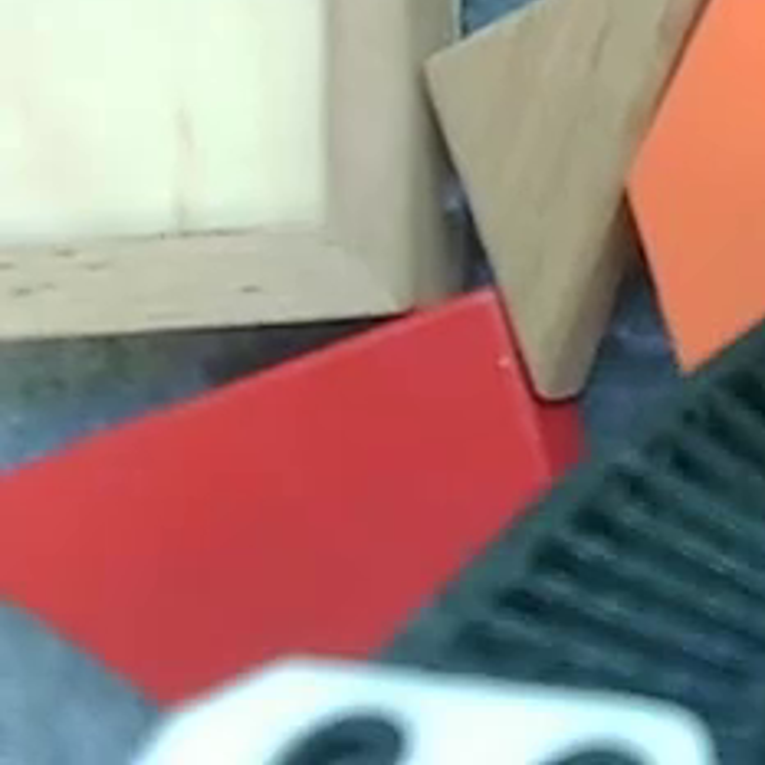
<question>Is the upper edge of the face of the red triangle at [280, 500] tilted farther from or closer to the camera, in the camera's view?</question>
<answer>Closer</answer>
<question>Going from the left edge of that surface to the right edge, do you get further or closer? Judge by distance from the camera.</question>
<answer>Closer</answer>
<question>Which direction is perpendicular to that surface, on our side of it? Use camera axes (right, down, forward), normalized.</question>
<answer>(-0.56, 0.15, -0.81)</answer>
